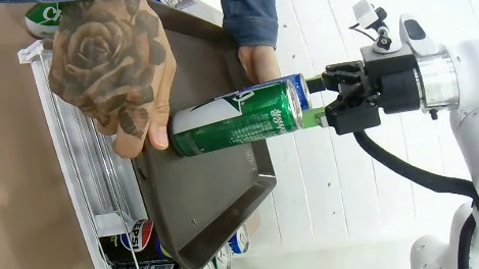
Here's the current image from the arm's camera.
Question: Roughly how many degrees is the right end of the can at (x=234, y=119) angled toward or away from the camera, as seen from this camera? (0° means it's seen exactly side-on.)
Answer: 18° toward

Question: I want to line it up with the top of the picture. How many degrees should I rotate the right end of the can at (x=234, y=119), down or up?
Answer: turn it 17° down

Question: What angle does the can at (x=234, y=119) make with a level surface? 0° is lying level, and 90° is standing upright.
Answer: 86°

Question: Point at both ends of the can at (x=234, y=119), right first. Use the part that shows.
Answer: (x=299, y=101) and (x=170, y=140)

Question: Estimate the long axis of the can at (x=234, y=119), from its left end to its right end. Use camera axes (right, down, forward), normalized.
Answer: x=0.91, y=-0.27, z=-0.31

